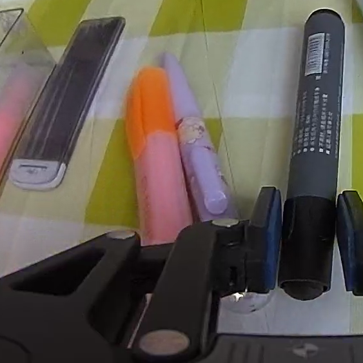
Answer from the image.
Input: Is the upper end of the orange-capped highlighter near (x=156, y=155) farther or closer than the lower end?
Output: farther
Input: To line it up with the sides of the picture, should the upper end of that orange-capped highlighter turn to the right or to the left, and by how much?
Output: turn it to the right by 8°
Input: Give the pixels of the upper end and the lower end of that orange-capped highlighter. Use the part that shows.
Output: (x=145, y=67) and (x=170, y=242)
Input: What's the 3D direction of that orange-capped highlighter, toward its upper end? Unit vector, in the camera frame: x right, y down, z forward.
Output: [-0.14, -0.80, 0.58]
